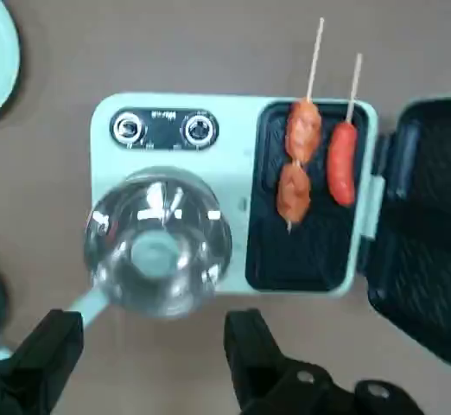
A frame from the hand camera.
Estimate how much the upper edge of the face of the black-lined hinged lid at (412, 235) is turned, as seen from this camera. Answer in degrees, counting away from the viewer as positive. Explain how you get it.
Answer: Normal (right, down, forward): (-0.94, 0.01, -0.34)
Result: -3
